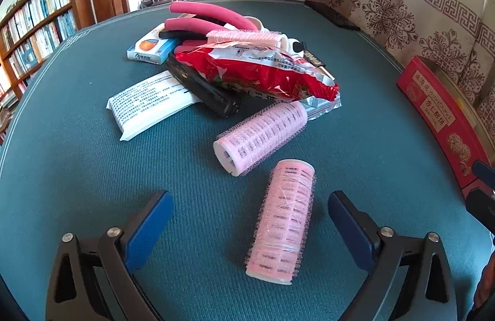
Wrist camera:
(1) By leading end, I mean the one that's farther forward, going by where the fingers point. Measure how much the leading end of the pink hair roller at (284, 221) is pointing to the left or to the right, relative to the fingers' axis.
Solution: Right by 19 degrees
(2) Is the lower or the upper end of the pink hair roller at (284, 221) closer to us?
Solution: Lower
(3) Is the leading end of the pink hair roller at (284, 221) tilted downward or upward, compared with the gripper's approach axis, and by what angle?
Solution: Up by 37 degrees
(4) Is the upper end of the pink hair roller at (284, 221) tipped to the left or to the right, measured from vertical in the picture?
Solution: Right
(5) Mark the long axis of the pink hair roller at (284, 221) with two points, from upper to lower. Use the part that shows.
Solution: (296, 159) and (269, 281)
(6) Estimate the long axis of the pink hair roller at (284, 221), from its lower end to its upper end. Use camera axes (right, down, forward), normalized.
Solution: (0.28, -0.83, 0.48)
